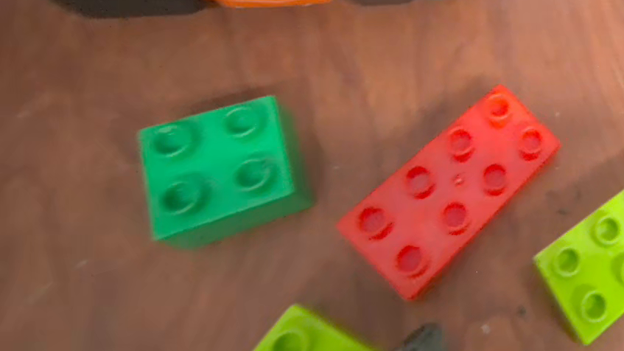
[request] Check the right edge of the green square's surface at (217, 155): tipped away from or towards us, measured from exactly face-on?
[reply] Towards us
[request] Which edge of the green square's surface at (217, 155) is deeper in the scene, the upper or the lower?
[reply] The upper edge
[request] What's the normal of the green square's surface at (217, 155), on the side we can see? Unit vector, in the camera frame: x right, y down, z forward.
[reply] (-0.28, -0.22, -0.93)
